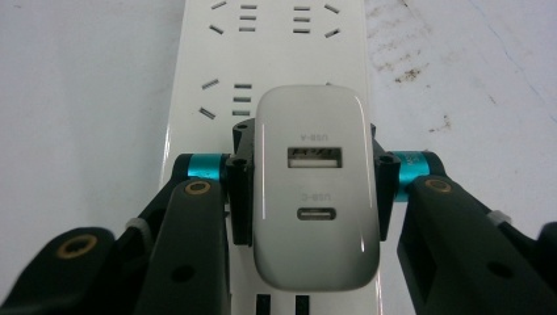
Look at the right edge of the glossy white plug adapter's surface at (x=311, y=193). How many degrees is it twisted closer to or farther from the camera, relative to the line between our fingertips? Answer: 1 deg closer to the camera
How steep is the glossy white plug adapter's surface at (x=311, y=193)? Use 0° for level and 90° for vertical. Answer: 1 deg
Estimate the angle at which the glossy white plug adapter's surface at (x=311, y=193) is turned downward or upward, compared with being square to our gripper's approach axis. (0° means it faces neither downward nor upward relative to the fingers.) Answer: 34 deg upward
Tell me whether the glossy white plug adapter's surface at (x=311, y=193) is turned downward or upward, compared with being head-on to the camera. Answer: upward
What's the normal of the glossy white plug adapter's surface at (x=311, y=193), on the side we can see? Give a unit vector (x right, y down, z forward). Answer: (0.00, -0.27, -0.96)
